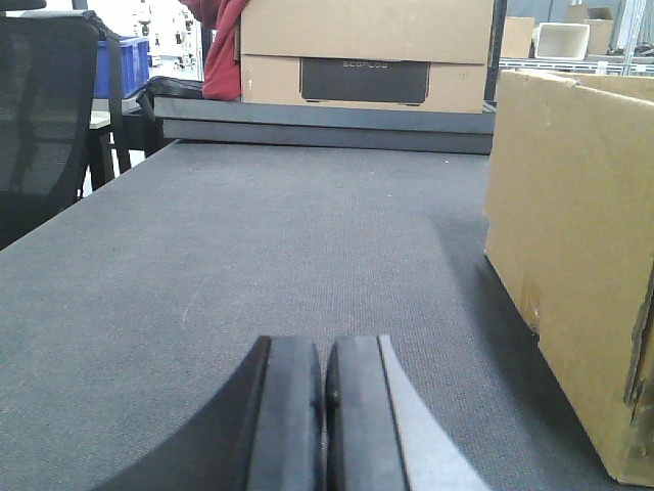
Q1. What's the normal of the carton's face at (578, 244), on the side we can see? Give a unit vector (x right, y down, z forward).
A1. x=-1.00, y=0.01, z=0.06

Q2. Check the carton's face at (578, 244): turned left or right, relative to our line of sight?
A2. Left

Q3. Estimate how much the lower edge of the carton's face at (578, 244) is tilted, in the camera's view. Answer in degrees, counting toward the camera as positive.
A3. -2

